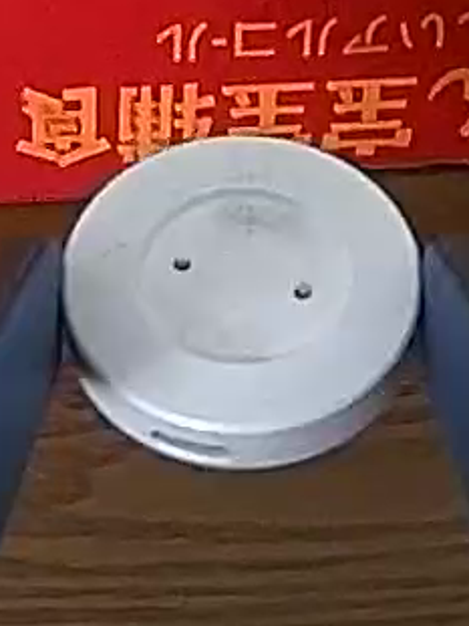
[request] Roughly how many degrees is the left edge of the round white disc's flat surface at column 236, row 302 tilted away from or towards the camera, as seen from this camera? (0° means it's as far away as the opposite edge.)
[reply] 4° away
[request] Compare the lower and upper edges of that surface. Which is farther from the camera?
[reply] upper
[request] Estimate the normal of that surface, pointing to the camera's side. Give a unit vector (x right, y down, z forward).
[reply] (-0.06, -0.53, -0.84)
